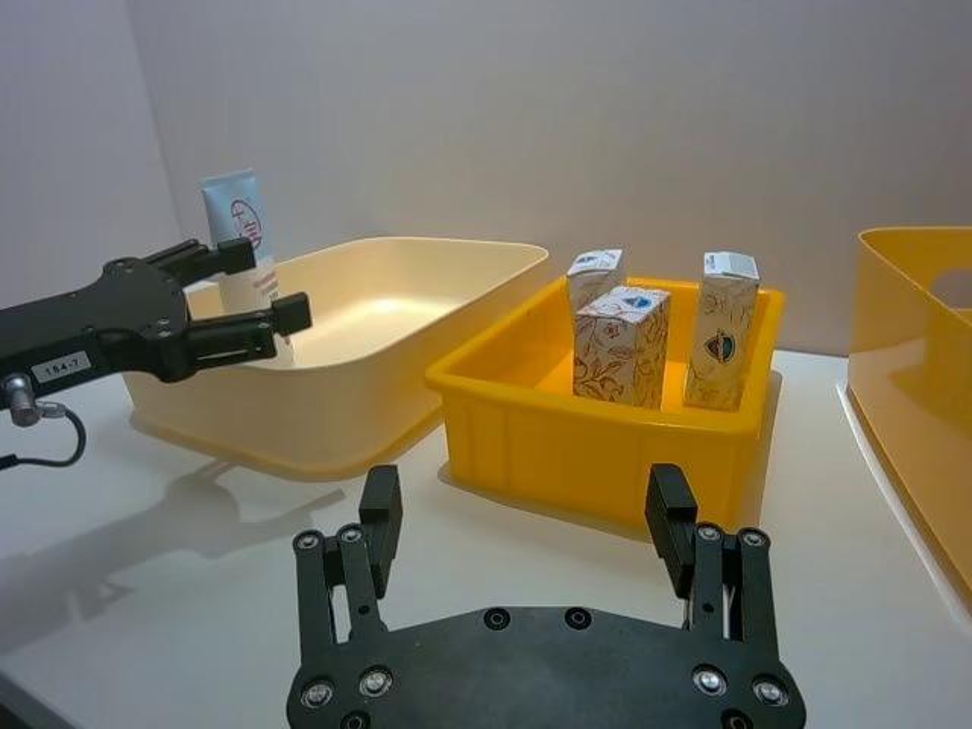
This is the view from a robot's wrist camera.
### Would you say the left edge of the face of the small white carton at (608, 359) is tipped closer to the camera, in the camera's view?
No

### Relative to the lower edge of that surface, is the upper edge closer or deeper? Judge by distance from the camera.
Closer

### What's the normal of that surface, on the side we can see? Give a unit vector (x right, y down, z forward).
x=-0.53, y=0.36, z=-0.77

